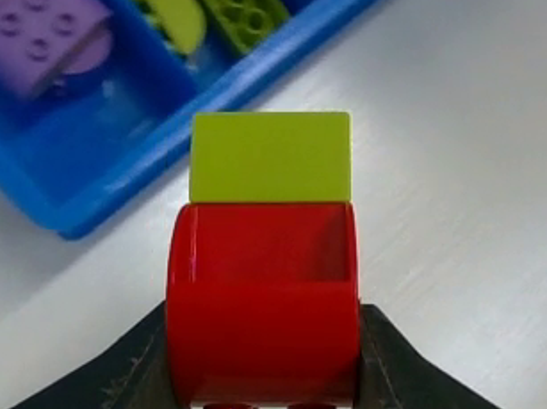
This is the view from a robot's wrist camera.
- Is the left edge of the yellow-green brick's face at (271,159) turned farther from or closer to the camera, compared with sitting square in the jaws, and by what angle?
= 2 deg closer
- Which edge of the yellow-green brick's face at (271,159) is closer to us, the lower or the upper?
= Lower
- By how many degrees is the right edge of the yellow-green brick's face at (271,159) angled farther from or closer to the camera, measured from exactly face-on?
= 1 deg closer
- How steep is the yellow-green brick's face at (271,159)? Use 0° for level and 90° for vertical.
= 19 deg
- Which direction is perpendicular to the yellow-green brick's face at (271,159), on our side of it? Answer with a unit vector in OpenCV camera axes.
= [-0.01, -0.40, -0.92]
